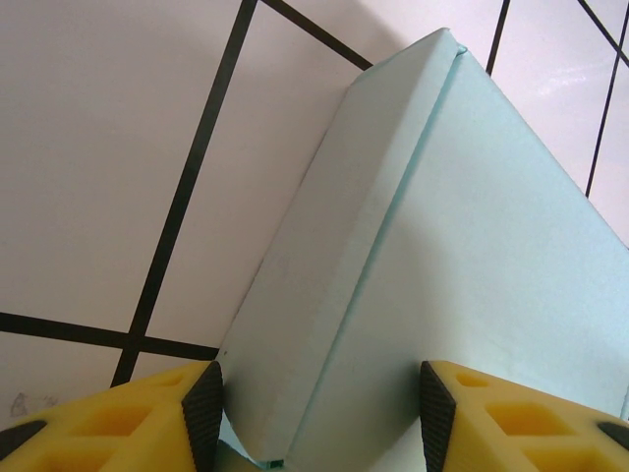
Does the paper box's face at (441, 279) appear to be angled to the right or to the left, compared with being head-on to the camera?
right
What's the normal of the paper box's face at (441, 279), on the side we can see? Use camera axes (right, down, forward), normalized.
x=0.49, y=0.06, z=-0.87
